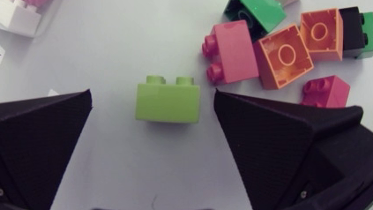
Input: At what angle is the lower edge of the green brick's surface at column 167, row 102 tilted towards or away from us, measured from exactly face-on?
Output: 2 degrees away
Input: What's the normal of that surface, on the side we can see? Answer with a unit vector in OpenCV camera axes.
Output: [0.04, 0.04, -1.00]
